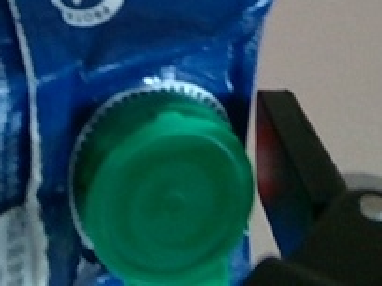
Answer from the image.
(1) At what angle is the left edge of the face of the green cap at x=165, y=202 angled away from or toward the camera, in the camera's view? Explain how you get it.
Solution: Normal (right, down, forward): x=0.26, y=0.57, z=-0.78
Result: toward the camera by 17°
